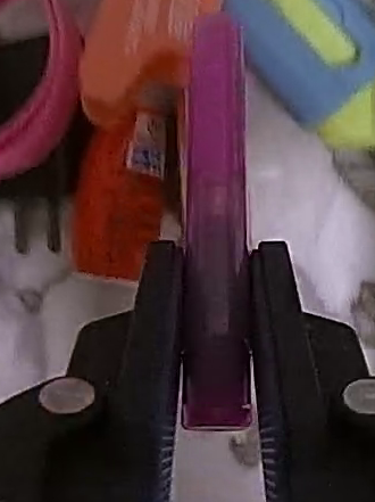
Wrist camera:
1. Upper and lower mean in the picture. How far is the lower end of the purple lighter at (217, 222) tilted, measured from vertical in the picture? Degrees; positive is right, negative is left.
0
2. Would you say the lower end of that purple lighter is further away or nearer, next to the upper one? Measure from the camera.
nearer
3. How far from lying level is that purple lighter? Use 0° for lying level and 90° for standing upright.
17 degrees
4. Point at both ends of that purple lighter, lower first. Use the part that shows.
(216, 429) and (216, 14)
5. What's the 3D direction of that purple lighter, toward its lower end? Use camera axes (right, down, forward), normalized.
x=-0.02, y=0.95, z=-0.33
